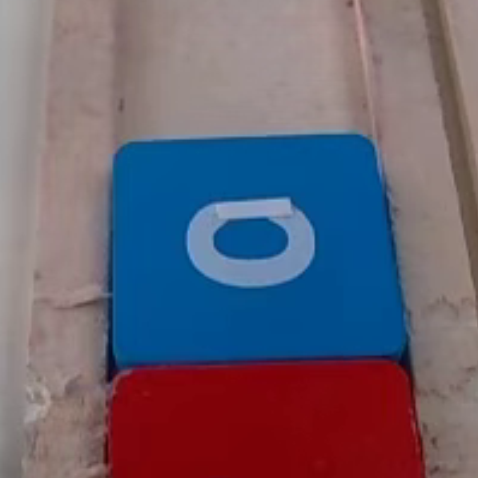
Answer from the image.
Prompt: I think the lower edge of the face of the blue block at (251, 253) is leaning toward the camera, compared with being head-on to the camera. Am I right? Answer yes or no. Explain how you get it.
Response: Normal (right, down, forward): (0.01, -0.63, -0.77)
Result: yes

